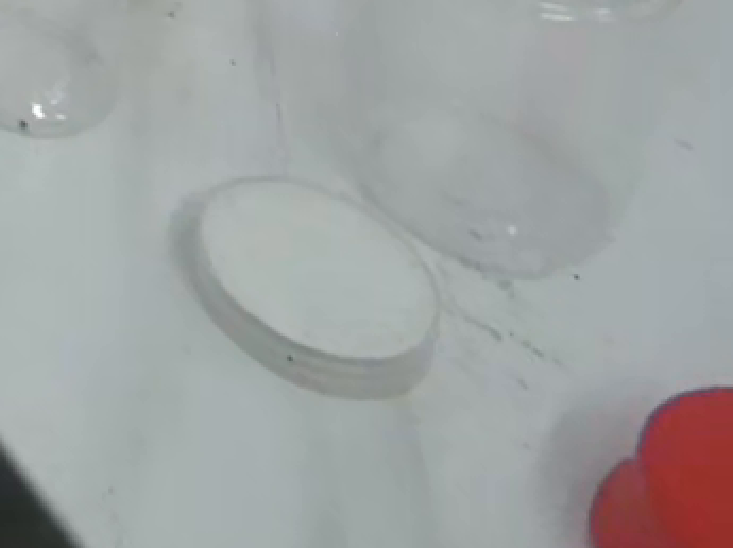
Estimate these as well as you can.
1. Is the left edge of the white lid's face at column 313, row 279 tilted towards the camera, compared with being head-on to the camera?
yep
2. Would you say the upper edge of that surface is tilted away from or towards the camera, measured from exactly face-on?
away from the camera
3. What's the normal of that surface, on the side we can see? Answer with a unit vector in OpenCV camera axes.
[0.22, -0.70, -0.68]
